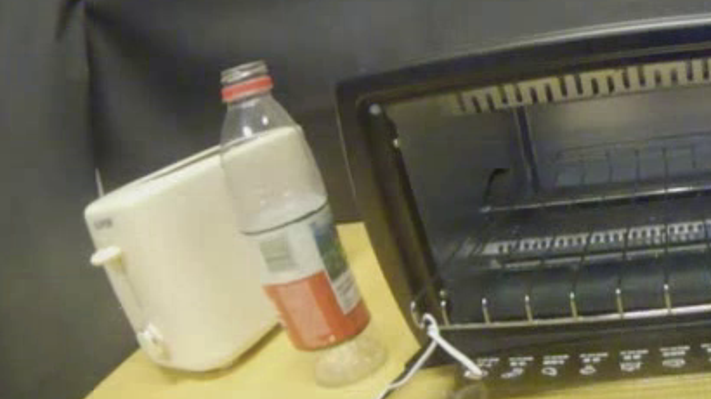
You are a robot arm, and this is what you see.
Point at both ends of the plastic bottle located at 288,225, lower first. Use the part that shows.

359,379 and 244,64

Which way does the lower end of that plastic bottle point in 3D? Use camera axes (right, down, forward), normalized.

[0.30, 0.95, 0.10]

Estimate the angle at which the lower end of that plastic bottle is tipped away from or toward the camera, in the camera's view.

7° away from the camera

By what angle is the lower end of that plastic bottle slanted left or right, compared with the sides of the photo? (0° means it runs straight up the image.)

20° right

